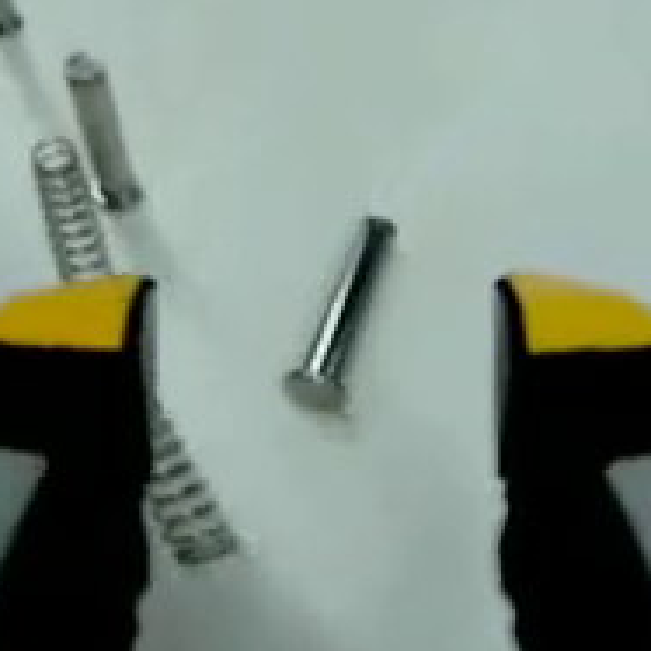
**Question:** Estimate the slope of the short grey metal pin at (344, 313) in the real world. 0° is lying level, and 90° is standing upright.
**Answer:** 3°.

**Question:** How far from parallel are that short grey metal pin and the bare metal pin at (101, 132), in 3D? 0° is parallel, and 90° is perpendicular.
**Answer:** 87°.

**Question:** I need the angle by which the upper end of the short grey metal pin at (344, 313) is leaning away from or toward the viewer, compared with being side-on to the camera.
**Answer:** 29° away.

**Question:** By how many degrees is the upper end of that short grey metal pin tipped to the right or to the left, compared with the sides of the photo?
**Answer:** 21° right.

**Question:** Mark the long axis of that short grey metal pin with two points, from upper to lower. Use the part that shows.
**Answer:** (381, 217) and (306, 407)

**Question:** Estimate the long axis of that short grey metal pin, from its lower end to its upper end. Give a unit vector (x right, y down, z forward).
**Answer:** (0.32, -0.83, 0.46)

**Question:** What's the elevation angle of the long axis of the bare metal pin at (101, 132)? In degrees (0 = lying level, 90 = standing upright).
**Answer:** 90°.

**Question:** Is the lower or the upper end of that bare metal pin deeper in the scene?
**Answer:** Lower.

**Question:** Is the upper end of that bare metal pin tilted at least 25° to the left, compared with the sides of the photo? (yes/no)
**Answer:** No.

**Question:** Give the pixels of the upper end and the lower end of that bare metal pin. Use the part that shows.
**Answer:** (80, 52) and (125, 211)

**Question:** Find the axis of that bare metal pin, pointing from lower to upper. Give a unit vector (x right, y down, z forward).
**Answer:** (0.03, -0.42, -0.91)

